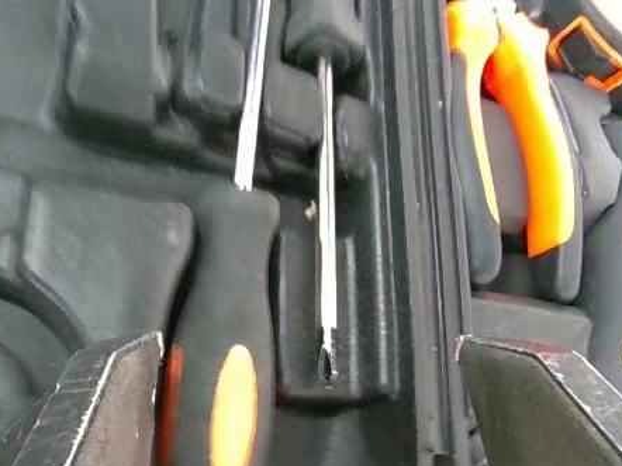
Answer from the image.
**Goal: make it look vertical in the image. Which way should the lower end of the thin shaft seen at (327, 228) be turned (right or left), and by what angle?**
0 deg

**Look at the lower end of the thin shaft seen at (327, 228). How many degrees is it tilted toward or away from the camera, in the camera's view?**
25 deg toward

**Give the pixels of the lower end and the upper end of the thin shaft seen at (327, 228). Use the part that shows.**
(328, 383) and (326, 56)

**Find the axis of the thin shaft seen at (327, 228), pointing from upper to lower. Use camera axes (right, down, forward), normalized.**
[0.00, 0.92, -0.38]

